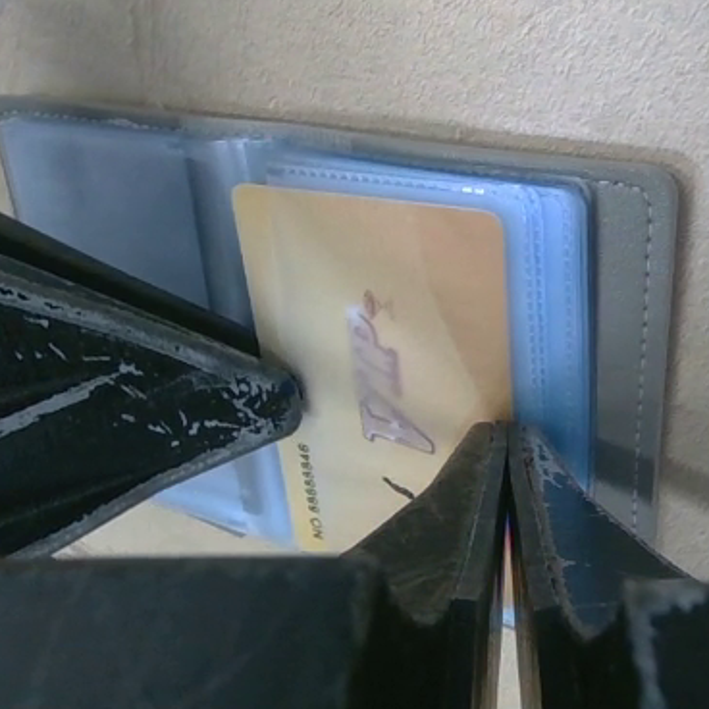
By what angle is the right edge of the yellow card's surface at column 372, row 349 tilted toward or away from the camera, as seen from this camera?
36 degrees toward
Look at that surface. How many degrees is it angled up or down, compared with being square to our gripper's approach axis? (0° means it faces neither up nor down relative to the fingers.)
22 degrees up
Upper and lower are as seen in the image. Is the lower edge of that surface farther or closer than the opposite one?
Farther
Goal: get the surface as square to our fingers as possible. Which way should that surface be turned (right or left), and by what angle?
Turn it 25 degrees right
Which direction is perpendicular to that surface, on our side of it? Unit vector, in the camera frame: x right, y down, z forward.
(-0.55, 0.43, -0.72)
